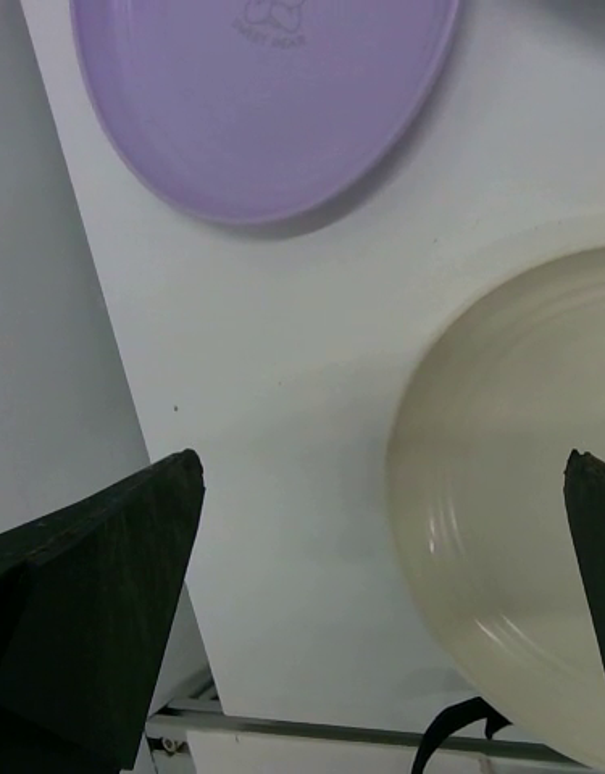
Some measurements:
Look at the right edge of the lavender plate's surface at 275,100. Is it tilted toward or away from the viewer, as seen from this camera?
Toward
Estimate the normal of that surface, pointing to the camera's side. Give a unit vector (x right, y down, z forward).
x=-0.58, y=0.20, z=-0.79
